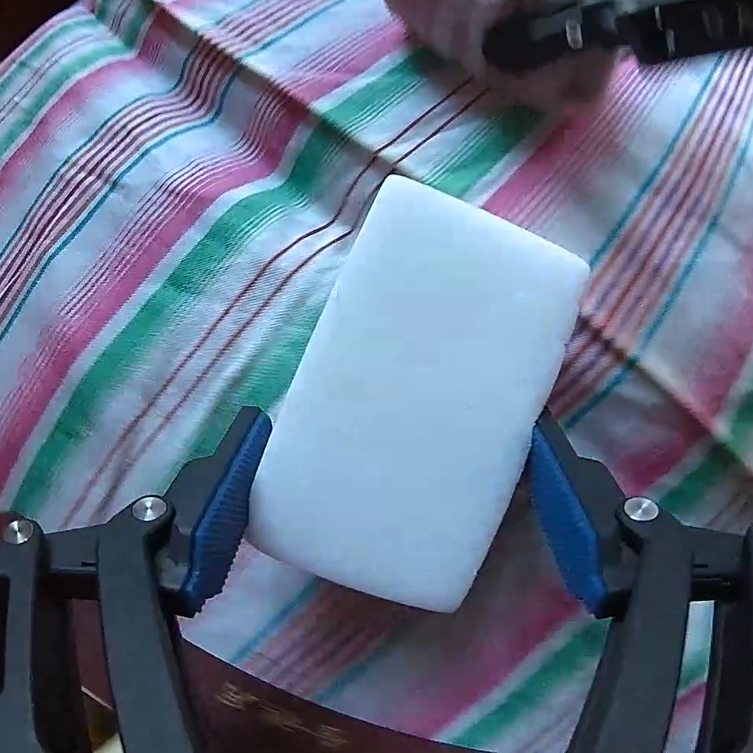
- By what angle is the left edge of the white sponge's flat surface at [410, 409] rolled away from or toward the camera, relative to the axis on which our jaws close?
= toward the camera by 1 deg
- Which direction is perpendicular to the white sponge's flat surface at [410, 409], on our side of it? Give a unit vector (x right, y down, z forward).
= [0.01, 0.01, -1.00]
